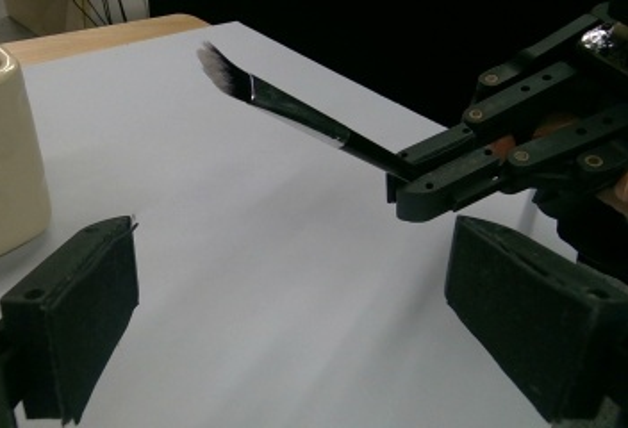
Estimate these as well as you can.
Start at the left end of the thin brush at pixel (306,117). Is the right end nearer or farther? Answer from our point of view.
farther

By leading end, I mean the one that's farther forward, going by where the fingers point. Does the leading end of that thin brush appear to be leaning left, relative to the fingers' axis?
no

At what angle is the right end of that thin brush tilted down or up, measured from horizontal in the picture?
28° down

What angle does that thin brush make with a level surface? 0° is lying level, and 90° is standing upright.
25°

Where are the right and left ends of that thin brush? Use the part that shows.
(417,176) and (195,59)

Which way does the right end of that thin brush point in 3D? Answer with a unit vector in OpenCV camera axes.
(0.63, 0.19, 0.75)

